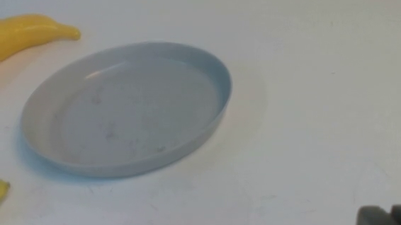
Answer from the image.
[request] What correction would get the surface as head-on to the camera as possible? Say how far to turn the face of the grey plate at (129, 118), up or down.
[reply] Turn it 53° down.
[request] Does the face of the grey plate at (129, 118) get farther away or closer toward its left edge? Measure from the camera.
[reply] Farther away.
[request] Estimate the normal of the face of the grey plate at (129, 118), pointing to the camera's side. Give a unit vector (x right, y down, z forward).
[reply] [-0.13, -0.79, -0.60]
